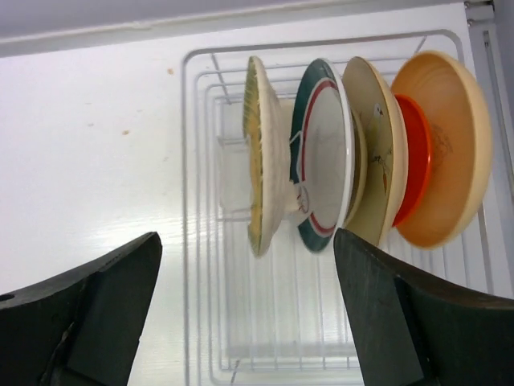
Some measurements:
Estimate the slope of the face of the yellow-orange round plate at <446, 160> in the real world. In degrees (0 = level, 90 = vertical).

82°.

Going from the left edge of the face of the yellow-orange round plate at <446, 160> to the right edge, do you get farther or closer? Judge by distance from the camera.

Closer.

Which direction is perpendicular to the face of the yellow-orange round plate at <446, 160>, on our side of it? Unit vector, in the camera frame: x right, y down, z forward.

x=-1.00, y=-0.06, z=-0.07

